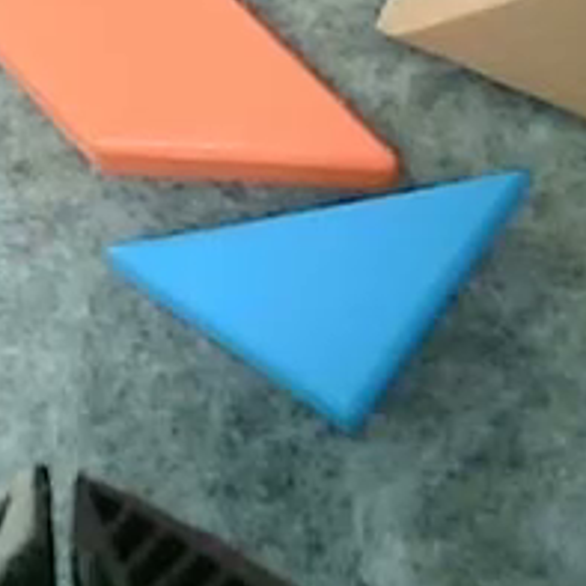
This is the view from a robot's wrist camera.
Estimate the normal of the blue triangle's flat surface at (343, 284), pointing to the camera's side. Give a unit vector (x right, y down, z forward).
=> [0.00, -0.29, -0.96]
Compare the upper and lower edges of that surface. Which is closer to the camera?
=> the lower edge
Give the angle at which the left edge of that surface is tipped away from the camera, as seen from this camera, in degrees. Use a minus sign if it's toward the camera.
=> -2
